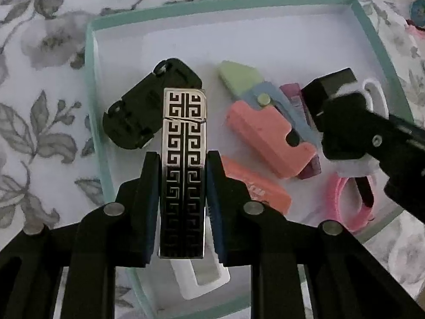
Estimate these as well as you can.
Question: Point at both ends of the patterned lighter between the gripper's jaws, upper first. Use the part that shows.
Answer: (185, 88) and (182, 258)

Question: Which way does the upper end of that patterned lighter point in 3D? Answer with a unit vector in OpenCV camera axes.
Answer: x=0.00, y=-1.00, z=0.07

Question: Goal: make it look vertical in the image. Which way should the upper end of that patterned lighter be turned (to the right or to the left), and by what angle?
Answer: Turn it left by 1 degree

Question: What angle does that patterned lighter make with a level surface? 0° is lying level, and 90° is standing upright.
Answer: 3 degrees

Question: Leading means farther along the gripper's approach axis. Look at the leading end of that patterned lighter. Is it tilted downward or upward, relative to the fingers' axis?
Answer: Up

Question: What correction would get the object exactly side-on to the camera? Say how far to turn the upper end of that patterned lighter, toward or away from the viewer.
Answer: Turn it toward the viewer by 1 degree

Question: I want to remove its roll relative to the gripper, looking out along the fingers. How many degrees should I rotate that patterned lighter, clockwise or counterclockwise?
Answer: Turn it CCW by 1 degree

